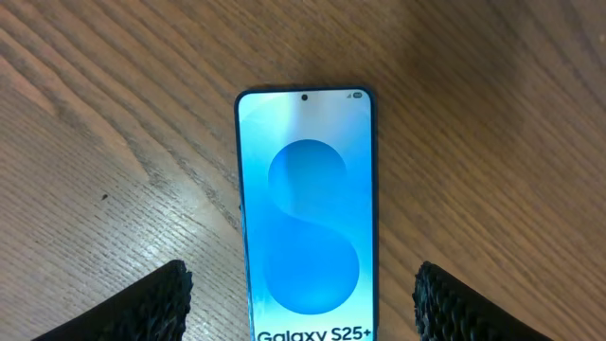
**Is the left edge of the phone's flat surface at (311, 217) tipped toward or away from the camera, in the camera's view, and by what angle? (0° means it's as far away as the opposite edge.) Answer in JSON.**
{"direction": "toward", "degrees": 3}

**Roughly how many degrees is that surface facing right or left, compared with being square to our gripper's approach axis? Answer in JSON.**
{"direction": "right", "degrees": 2}

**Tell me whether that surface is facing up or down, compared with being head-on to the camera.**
down

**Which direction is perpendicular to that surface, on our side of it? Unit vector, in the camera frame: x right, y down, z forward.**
x=0.02, y=0.13, z=-0.99

